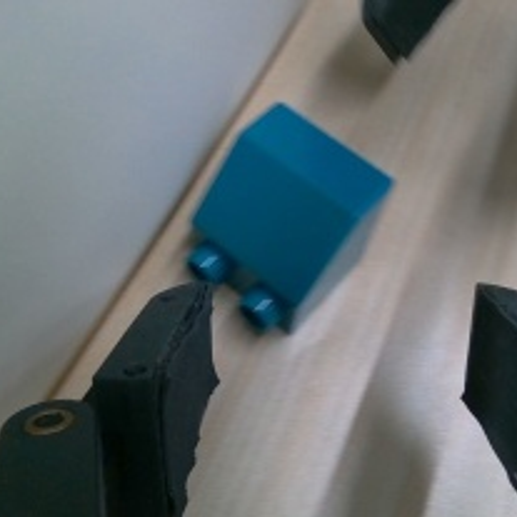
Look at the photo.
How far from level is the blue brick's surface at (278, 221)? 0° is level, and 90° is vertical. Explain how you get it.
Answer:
Normal (right, down, forward): x=-0.45, y=0.18, z=-0.88
Up: x=0.05, y=-0.51, z=-0.86
Result: 50°.
